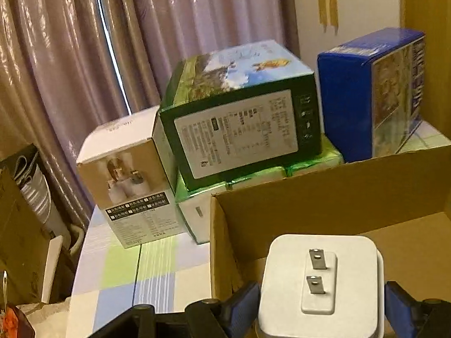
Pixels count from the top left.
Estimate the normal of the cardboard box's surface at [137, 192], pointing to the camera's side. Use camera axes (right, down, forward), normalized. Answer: (0.10, 0.51, -0.86)
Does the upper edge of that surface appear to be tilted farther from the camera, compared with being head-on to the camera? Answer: No.
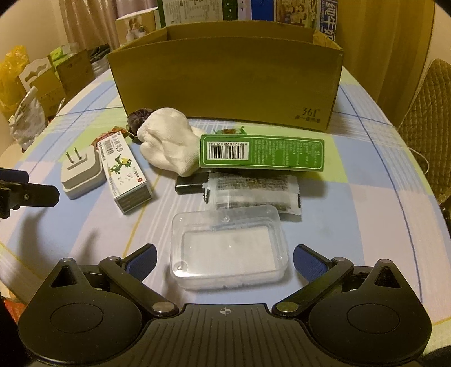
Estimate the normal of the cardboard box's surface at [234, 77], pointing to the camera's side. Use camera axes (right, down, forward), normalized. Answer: (-0.25, 0.75, -0.62)
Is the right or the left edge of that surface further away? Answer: The left edge.
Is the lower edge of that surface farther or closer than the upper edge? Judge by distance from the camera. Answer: Farther.
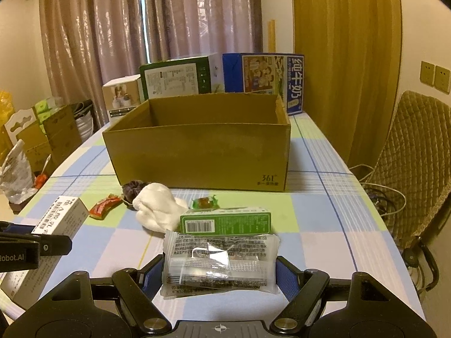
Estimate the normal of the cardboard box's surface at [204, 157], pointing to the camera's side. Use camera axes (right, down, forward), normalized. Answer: (-0.17, 0.50, -0.85)
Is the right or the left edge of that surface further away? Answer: The left edge.
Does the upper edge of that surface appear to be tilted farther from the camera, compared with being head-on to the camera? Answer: No.
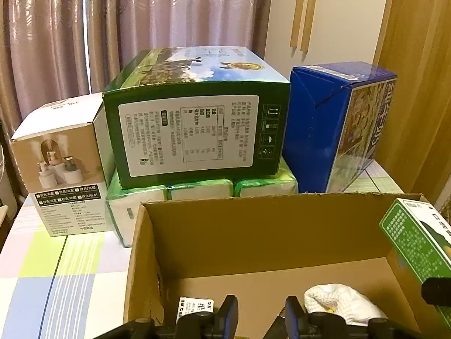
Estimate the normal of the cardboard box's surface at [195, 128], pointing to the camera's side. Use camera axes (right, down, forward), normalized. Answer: (0.14, 0.53, -0.84)
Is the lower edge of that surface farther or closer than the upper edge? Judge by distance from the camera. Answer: Farther.
